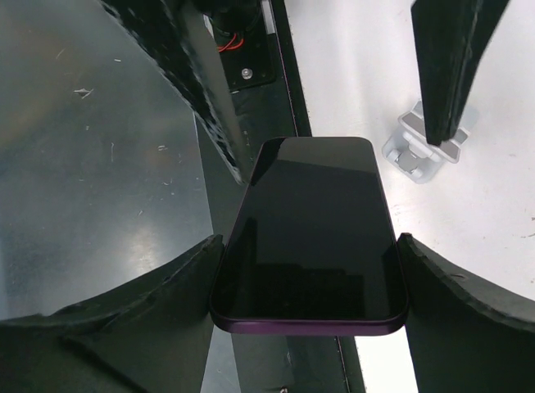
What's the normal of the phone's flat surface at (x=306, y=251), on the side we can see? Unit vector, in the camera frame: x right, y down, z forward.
[-0.09, -0.83, -0.55]
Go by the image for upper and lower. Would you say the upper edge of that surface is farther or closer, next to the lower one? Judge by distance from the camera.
farther
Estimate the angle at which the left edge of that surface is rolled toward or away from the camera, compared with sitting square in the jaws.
1° away from the camera
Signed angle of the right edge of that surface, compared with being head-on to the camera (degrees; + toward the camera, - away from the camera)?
3
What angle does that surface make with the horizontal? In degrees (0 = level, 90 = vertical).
52°
